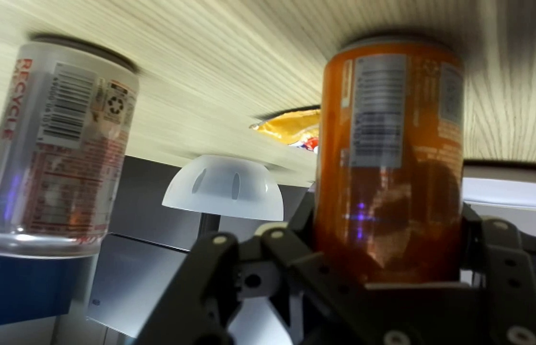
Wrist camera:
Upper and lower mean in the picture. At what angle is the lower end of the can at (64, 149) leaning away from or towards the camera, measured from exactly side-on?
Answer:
Away by 4 degrees.
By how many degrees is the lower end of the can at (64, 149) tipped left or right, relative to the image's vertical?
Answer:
Left by 6 degrees.
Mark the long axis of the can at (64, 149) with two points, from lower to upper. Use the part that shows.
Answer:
(52, 258) and (76, 40)
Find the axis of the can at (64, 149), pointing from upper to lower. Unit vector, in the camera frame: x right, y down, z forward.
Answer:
(-0.13, 0.99, 0.06)
